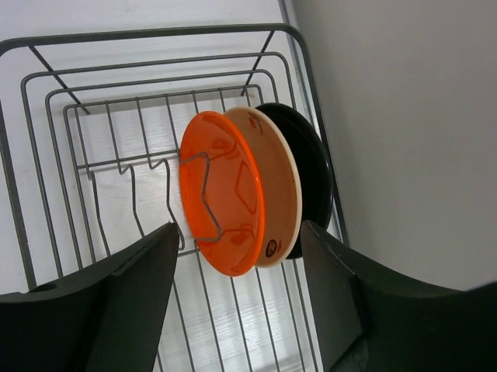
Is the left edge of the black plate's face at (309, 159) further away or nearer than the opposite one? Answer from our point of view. further away
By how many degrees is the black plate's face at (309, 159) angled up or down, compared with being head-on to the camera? 3 degrees down
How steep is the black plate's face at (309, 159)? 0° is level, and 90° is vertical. 63 degrees
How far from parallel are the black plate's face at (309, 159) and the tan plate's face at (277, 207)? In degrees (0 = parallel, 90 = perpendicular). 13 degrees
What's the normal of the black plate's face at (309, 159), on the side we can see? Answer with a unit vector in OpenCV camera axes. [-0.73, 0.11, -0.67]
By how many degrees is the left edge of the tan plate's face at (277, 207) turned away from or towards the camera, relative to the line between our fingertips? 59 degrees away
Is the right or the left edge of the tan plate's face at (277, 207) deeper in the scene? left
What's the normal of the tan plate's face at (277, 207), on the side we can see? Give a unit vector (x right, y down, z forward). [-0.86, 0.04, -0.50]
